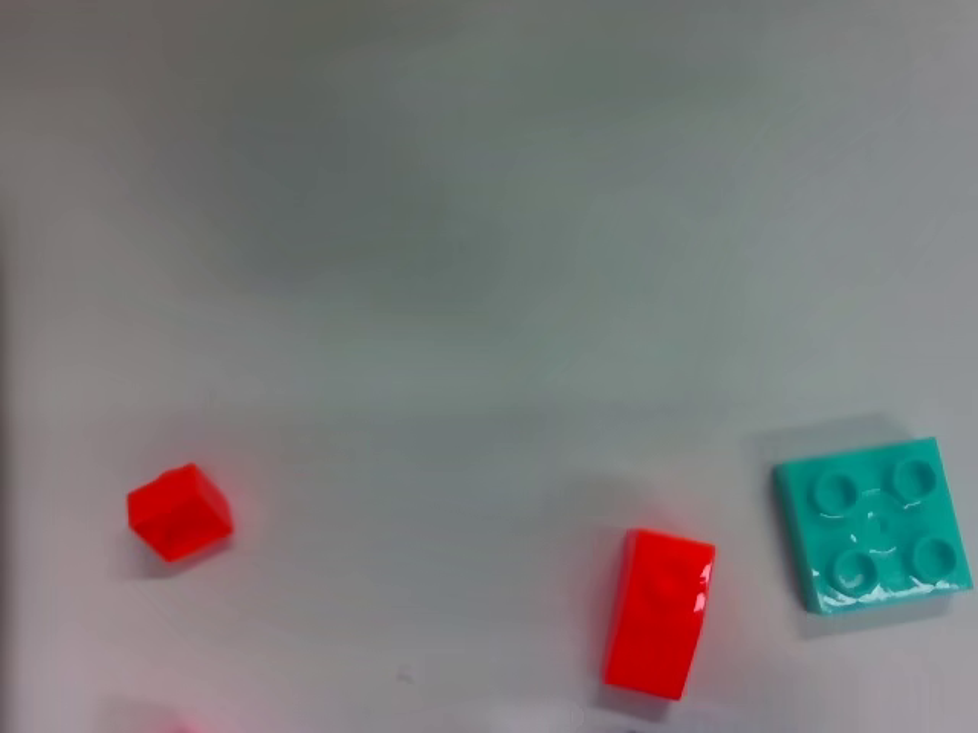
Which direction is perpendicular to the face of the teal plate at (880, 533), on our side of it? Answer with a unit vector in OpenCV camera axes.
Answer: x=-0.05, y=-0.16, z=-0.99
